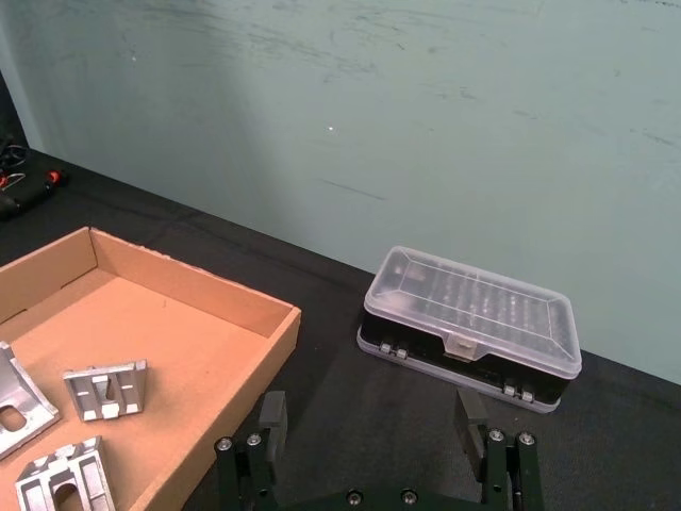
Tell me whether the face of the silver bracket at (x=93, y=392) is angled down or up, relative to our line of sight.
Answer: down
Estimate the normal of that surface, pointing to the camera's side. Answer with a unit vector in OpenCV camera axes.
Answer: [0.32, 0.56, -0.76]
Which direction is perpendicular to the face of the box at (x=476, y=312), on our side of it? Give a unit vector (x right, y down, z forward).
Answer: [0.13, -0.81, -0.57]
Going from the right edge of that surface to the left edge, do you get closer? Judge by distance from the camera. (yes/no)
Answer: yes
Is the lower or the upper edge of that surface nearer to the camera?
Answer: lower
